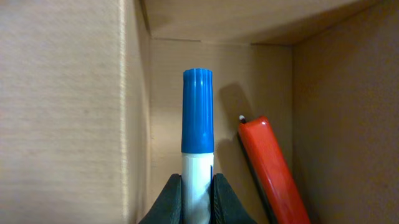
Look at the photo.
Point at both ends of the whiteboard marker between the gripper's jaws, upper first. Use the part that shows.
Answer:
(198, 68) and (195, 223)
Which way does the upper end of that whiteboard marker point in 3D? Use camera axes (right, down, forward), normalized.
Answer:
x=0.02, y=-0.98, z=0.18
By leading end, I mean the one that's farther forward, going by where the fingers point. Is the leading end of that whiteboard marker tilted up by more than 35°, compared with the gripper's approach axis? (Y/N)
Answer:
Y
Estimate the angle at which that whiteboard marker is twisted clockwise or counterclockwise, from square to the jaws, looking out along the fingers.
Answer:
1° clockwise
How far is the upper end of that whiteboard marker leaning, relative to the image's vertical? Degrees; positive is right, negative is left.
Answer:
1
